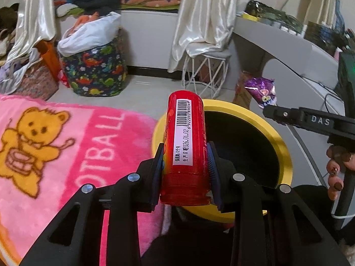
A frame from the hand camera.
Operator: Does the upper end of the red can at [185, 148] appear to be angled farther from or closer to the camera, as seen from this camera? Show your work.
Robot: Ends: upper [186, 90]; lower [185, 205]
Axis, lower to upper (right, down, forward): (0.04, -0.86, 0.50)
Result: farther
